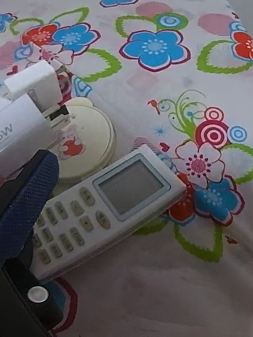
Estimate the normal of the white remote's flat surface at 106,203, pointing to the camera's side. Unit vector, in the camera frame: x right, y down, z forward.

(-0.11, -0.50, -0.86)

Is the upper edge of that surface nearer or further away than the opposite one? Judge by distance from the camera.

Further away.

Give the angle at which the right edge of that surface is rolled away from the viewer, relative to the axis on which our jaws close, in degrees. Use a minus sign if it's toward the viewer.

0

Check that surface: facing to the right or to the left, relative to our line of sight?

Left.

